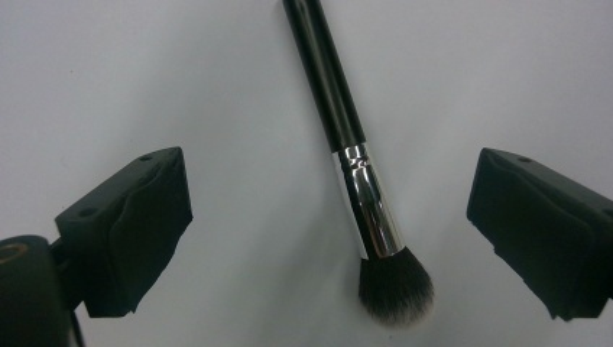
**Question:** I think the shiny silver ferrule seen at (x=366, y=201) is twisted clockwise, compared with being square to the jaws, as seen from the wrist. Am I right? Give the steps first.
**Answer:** Ends: upper (x=348, y=147); lower (x=384, y=257)
Axis, lower to upper (right, down, forward): [-0.31, -0.95, 0.02]
Fingers: [0.00, -0.30, 0.95]
Result: No.

